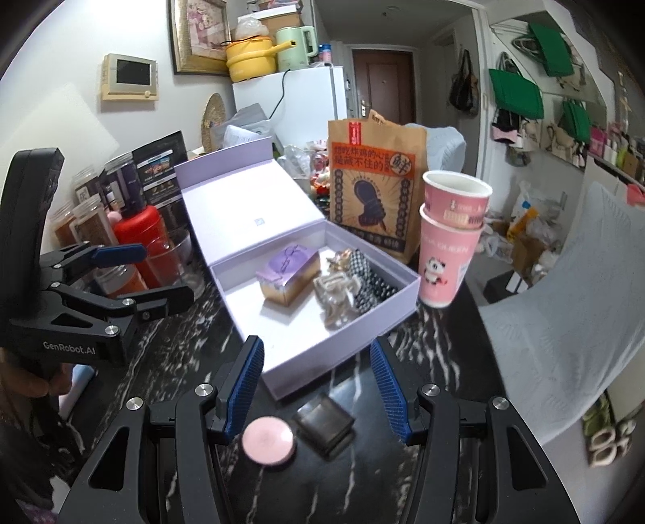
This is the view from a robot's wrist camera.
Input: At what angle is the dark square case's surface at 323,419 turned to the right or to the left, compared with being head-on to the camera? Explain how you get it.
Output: Normal (right, down, forward): (-0.03, -0.78, -0.62)
Result: 1° left
